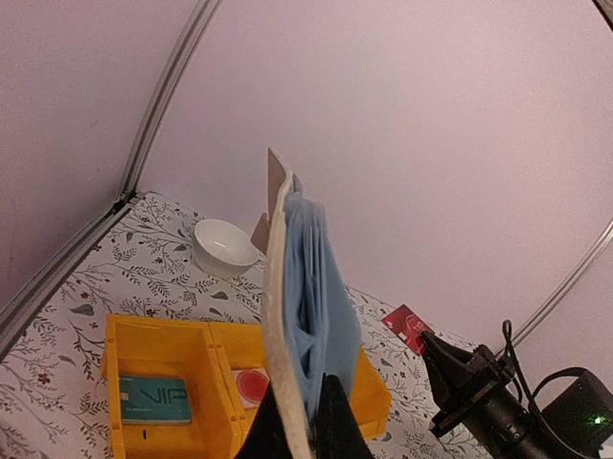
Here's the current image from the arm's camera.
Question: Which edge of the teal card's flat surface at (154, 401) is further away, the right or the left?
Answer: The right edge.

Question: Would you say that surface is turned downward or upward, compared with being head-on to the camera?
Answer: Upward.

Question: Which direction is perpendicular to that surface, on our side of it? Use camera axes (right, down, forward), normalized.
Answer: (0.54, -0.75, -0.38)

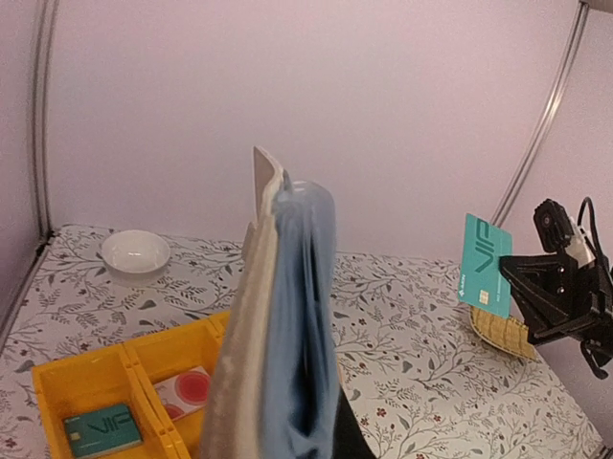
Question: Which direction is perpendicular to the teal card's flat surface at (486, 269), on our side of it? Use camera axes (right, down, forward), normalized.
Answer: (0.14, -0.48, -0.87)

